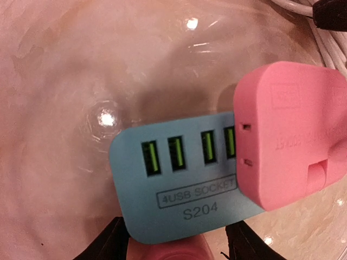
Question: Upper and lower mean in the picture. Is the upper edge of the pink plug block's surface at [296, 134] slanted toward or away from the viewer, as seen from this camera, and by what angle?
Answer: 7 degrees toward

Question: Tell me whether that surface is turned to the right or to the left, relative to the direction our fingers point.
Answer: right

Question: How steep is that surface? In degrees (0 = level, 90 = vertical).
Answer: 1 degree

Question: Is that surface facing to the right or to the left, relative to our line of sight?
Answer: right

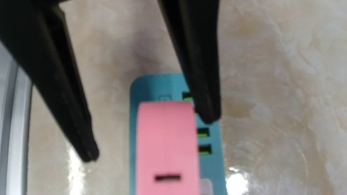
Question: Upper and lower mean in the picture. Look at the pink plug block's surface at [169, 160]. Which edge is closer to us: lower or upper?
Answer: lower

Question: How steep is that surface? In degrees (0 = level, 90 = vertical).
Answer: 4 degrees

